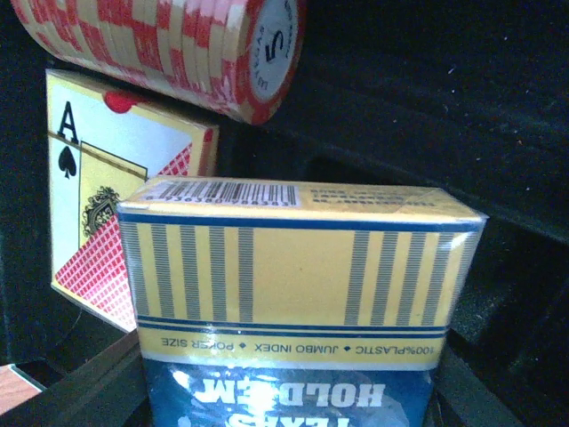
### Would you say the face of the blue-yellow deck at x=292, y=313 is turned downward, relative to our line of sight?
yes

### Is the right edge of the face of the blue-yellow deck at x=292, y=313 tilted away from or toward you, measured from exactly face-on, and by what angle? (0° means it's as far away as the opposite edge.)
away from me by 2°

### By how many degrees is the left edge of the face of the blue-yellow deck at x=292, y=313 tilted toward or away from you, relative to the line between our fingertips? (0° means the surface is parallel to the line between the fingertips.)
toward me by 2°

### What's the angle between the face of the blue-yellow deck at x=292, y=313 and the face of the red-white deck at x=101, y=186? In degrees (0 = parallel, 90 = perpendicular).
22°

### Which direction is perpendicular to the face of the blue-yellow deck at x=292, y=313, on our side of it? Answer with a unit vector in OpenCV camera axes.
x=0.01, y=0.31, z=-0.95

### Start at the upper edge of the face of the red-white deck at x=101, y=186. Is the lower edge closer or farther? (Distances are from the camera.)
farther

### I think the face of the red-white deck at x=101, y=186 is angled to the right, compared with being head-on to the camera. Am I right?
no

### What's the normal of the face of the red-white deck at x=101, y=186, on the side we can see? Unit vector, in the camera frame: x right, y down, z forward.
x=-0.36, y=0.29, z=-0.88

